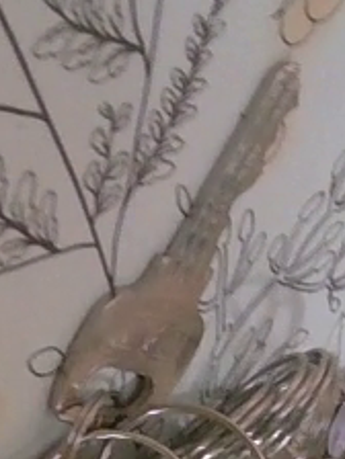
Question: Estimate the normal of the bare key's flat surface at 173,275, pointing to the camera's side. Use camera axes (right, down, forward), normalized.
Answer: (0.74, 0.42, -0.53)

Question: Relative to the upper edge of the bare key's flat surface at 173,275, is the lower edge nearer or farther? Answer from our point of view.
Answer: farther

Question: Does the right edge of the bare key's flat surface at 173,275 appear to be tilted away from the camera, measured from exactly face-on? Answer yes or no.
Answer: yes

